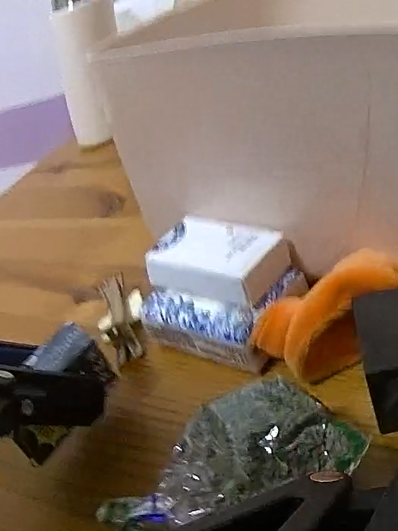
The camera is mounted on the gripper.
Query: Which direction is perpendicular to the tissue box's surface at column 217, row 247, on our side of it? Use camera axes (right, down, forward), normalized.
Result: (-0.34, -0.79, -0.51)
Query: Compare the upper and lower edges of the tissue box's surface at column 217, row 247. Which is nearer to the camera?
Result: Lower
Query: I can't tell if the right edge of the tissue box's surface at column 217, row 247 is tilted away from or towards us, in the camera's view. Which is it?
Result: Towards
